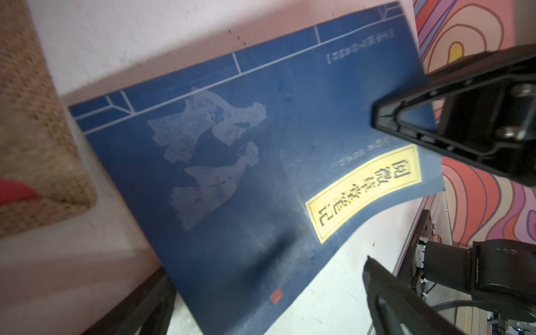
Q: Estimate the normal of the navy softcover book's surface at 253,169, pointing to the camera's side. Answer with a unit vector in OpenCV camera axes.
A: (0.32, 0.08, -0.94)
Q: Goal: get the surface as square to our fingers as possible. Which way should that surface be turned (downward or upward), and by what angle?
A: Turn it 23° down.
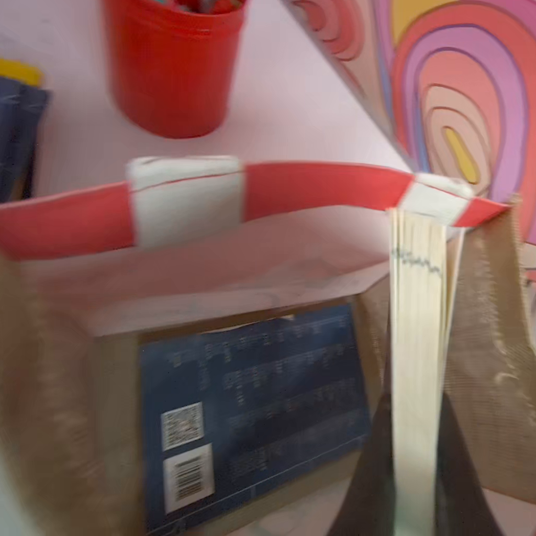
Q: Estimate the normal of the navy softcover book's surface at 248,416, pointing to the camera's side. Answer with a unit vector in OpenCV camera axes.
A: (0.21, -0.26, -0.94)
